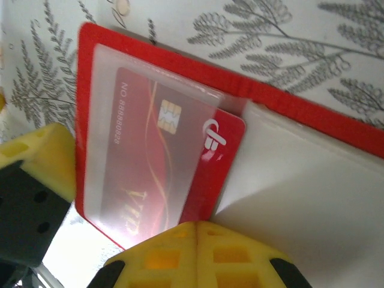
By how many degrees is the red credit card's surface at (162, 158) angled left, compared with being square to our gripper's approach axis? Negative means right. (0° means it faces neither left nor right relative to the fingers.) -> 29
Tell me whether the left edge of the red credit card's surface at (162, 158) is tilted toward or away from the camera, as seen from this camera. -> away from the camera
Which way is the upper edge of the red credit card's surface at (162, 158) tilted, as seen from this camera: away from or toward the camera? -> toward the camera
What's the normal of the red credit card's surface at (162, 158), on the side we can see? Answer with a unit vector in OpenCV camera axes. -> [-0.49, 0.26, -0.84]
